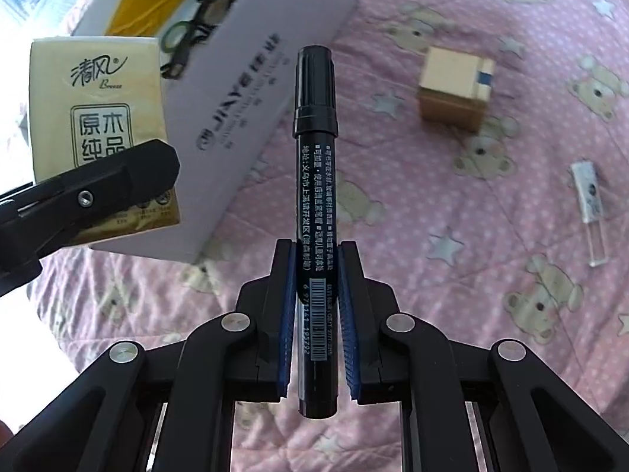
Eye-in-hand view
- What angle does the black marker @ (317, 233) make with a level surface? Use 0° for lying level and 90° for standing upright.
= 3 degrees
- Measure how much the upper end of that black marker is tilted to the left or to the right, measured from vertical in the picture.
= 1 degree left
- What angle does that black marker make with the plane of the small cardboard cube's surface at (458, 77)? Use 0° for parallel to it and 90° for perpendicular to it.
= 3 degrees
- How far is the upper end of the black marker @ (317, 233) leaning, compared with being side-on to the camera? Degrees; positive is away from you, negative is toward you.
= 6
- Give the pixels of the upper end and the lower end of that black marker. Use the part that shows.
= (314, 45) and (319, 418)
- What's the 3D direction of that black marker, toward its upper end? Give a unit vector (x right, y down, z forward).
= [-0.01, -1.00, 0.08]
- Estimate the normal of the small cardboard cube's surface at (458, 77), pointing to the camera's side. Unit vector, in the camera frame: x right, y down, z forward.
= [-0.31, -0.12, -0.94]
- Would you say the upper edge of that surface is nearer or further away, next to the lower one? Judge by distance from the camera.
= further away
